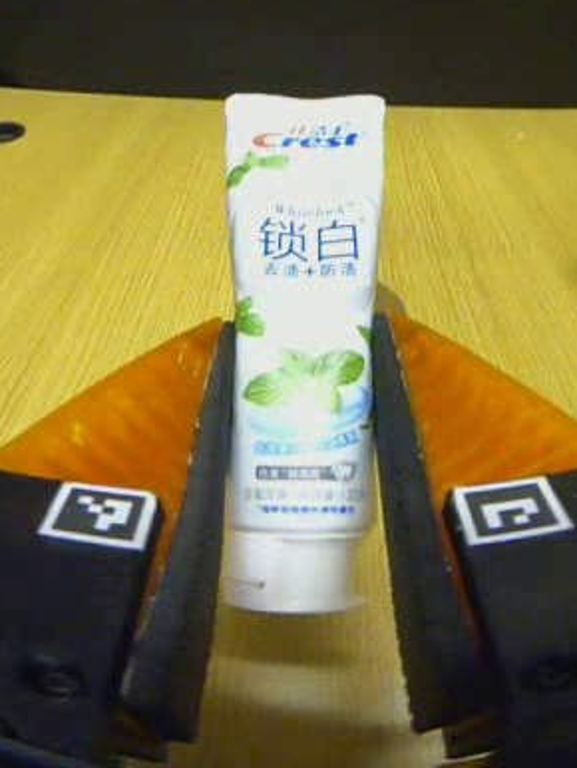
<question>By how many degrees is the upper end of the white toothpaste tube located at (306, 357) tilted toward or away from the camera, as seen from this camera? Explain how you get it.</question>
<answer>Ends: upper (305, 94); lower (307, 612)
Axis, lower to upper (right, down, forward): [0.00, -1.00, -0.08]
Result: 2 degrees toward.</answer>
